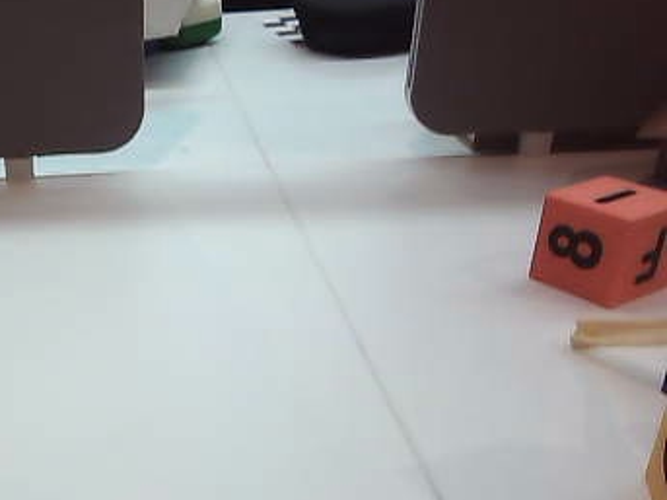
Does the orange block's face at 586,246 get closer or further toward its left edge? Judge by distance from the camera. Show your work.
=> Normal (right, down, forward): (-0.71, 0.19, -0.68)
Result: Further.
